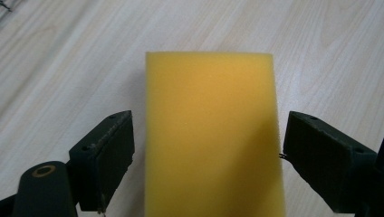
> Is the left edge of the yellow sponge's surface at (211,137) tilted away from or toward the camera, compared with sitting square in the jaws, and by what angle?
Toward by 4°.
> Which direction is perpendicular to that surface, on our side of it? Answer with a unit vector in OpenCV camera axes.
[0.07, -0.11, -0.99]
